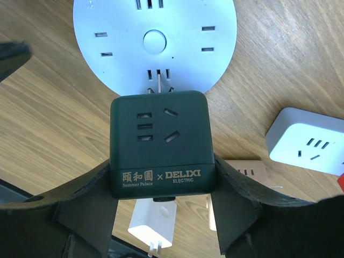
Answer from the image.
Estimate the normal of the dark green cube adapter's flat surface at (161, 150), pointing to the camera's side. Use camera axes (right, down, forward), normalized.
[-0.03, -0.26, -0.96]
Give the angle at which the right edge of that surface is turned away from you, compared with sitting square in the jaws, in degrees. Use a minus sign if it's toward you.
-1
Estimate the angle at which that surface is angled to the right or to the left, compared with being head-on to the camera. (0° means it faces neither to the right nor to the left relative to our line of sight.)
4 degrees to the left
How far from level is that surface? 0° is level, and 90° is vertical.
54 degrees
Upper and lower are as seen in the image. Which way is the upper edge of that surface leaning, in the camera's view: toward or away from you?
away from me
